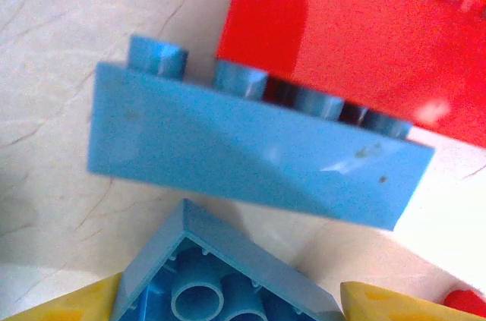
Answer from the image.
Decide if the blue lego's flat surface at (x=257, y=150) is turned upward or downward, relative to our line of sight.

Downward

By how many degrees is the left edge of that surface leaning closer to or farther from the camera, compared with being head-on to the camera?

9° closer to the camera

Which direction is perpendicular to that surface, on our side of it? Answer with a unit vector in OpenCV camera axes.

(0.11, 0.31, -0.94)

